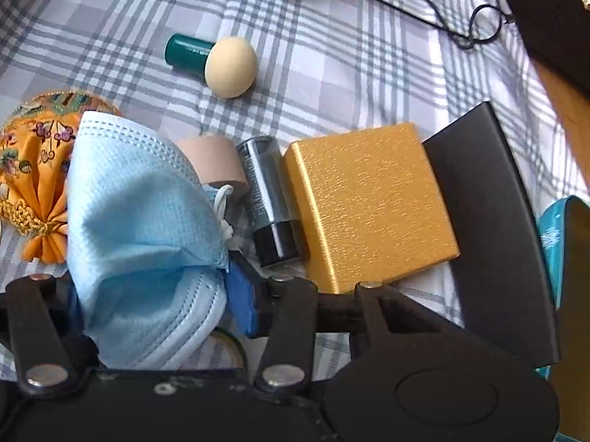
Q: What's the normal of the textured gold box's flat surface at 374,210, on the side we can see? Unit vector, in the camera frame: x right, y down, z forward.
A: x=0.26, y=-0.27, z=-0.93
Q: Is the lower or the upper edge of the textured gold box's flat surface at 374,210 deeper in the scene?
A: the upper edge
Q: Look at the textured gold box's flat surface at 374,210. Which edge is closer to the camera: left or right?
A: the left edge
